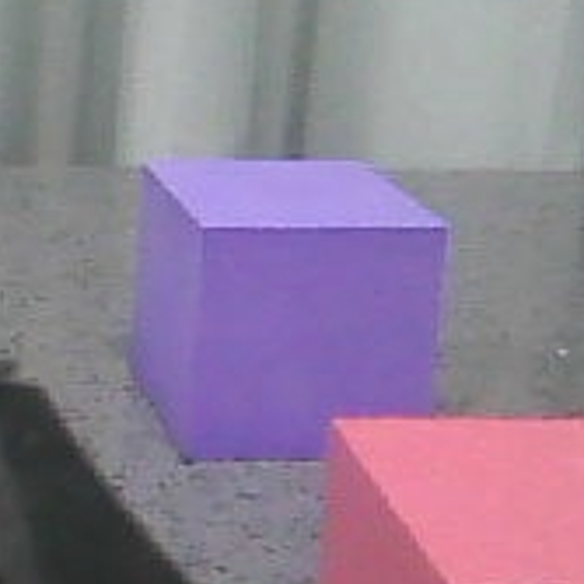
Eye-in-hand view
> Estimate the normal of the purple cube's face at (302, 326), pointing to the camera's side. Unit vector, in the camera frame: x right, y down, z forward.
x=0.29, y=0.34, z=-0.89
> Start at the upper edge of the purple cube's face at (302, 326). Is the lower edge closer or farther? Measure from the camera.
farther
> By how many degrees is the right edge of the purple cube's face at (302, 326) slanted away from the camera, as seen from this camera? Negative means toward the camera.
18
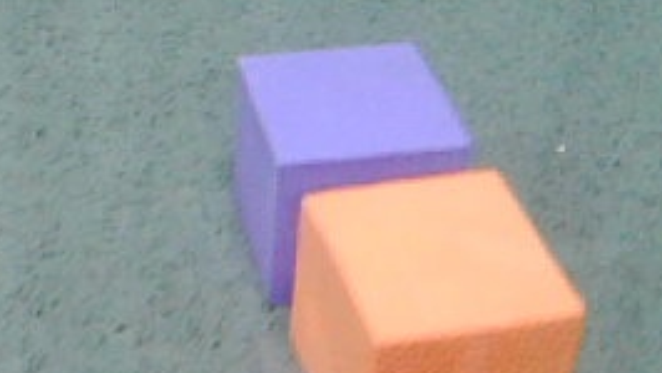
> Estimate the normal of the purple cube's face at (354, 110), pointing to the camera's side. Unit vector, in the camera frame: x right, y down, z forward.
x=0.07, y=-0.79, z=-0.61
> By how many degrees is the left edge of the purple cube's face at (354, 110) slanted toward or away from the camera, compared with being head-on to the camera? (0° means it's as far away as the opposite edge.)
8° toward
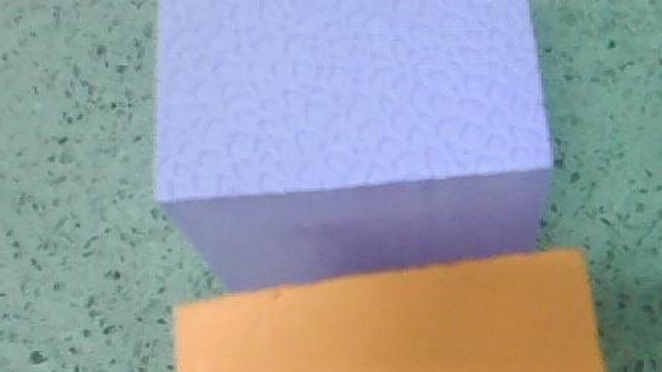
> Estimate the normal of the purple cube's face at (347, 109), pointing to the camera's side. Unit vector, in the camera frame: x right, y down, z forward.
x=-0.16, y=-0.48, z=-0.86
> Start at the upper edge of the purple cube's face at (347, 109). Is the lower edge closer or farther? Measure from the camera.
closer
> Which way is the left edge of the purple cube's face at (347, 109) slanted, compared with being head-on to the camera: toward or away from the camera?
away
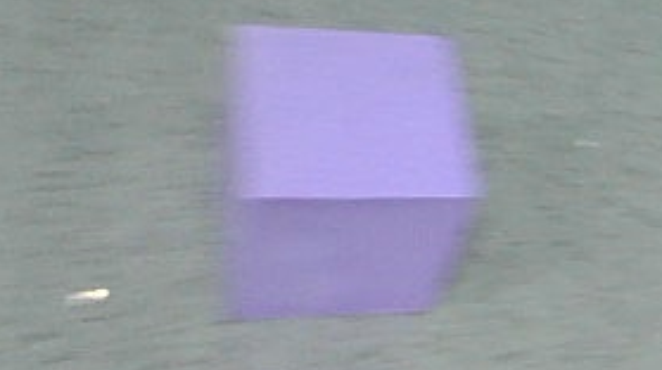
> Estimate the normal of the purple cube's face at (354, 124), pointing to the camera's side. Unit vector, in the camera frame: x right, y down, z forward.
x=0.12, y=-0.62, z=-0.77
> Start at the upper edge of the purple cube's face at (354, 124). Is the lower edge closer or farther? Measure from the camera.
closer
